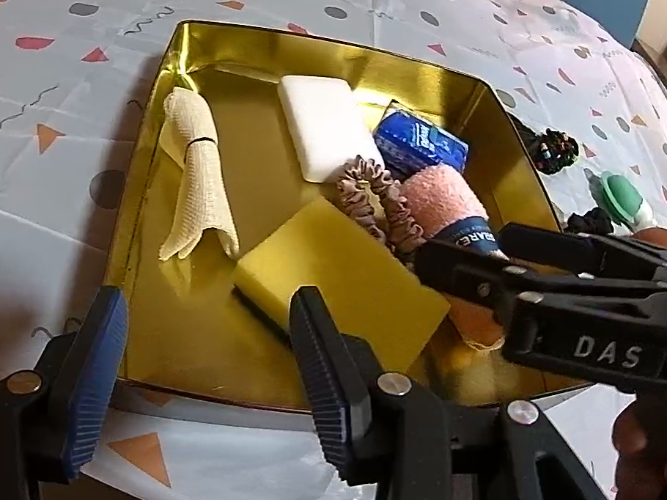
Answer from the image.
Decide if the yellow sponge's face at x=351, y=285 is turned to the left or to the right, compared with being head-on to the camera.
right
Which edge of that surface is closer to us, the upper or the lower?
the lower edge
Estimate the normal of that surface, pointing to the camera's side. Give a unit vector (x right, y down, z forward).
(0.31, -0.47, -0.83)
